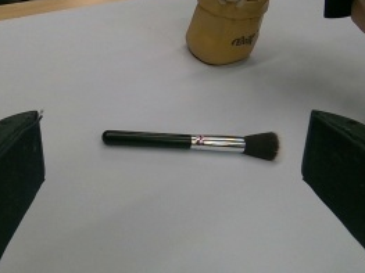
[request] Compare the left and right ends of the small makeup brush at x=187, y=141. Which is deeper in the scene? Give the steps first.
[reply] Ends: right x=278, y=146; left x=103, y=137
Axis, left to right (right, down, forward): (0.99, 0.05, 0.14)
Result: the right end
